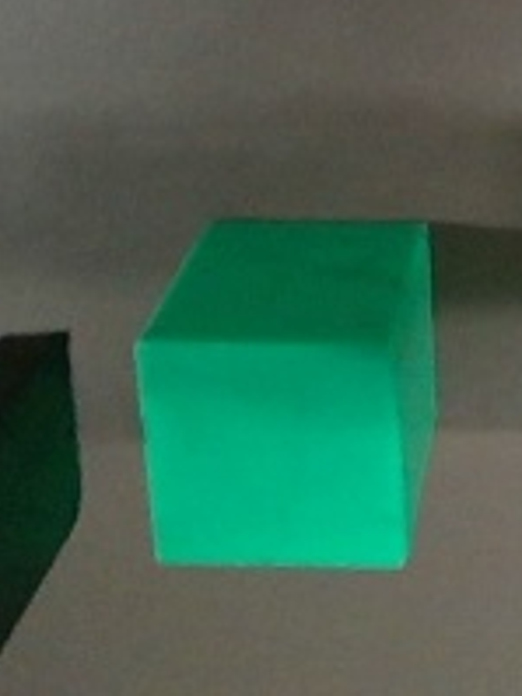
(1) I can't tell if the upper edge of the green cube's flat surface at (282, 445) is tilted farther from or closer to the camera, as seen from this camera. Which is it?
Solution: closer
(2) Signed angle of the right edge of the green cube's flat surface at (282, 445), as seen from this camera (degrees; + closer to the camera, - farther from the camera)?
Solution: 16
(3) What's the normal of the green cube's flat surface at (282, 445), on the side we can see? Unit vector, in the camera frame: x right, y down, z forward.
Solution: [-0.26, 0.47, -0.84]
